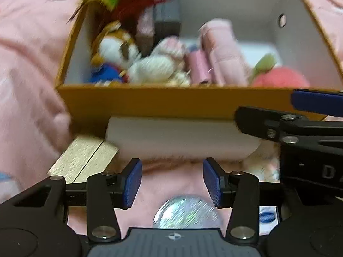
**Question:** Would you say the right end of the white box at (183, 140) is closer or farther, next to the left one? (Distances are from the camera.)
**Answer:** Farther

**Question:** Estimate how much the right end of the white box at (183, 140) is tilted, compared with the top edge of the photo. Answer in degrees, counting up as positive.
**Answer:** -2

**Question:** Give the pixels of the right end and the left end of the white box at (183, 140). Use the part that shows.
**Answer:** (260, 142) and (106, 136)

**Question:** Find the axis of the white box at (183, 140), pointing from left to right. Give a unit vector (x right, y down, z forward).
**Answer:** [0.99, 0.05, 0.15]

